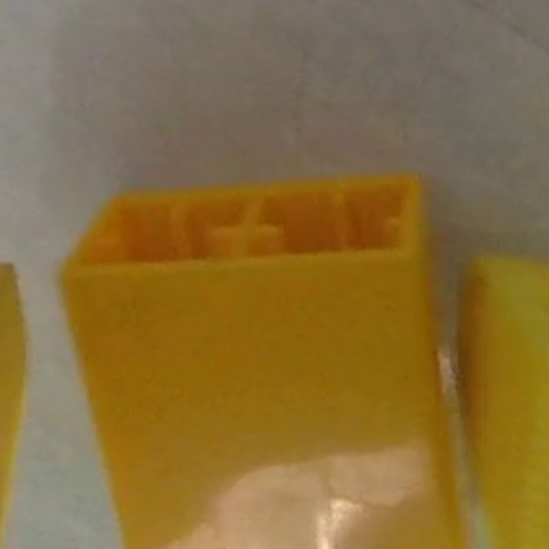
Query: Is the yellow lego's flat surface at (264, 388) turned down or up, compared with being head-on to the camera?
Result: down
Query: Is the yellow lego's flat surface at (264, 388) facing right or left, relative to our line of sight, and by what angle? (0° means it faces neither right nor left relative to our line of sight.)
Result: 11° left
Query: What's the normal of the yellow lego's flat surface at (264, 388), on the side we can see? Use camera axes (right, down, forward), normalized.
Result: x=-0.14, y=0.52, z=-0.84
